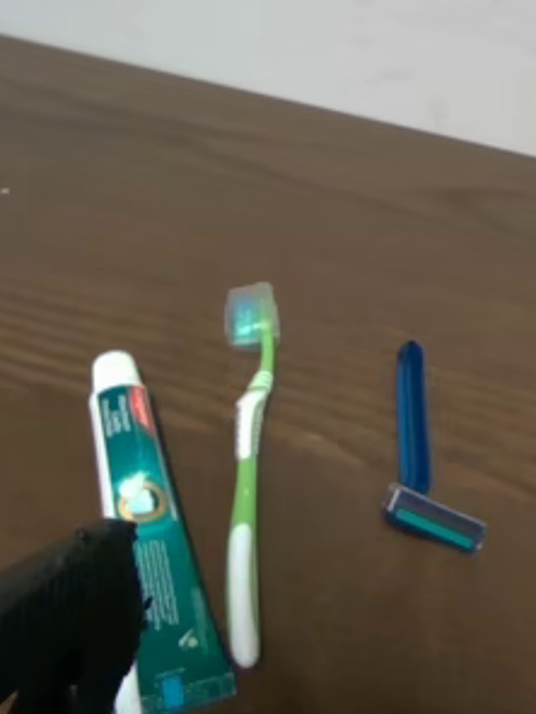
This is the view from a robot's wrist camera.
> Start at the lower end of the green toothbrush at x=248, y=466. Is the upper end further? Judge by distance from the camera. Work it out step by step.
Ends: upper x=262, y=283; lower x=234, y=668
Axis, lower to upper (right, down, forward): x=0.03, y=-0.64, z=0.76
Result: yes
